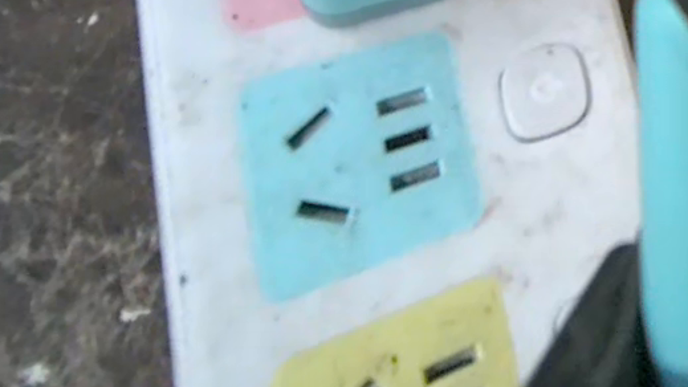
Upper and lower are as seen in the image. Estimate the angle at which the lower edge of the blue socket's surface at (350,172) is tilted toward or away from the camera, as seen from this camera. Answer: 7° toward
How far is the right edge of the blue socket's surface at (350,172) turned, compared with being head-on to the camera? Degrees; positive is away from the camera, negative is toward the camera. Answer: -2
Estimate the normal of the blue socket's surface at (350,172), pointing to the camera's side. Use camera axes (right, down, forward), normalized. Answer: (-0.04, -0.11, -0.99)
